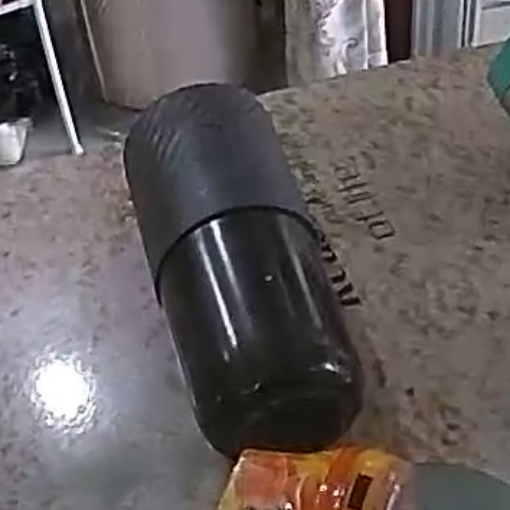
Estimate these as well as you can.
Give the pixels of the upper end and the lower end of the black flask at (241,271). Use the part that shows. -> (182,87) and (303,455)
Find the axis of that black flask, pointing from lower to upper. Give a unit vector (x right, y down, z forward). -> x=-0.27, y=-0.76, z=0.59
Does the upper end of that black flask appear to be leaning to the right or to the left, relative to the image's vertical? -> to the left
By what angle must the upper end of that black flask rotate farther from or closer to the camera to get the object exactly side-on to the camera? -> turn it closer to the camera by 38°
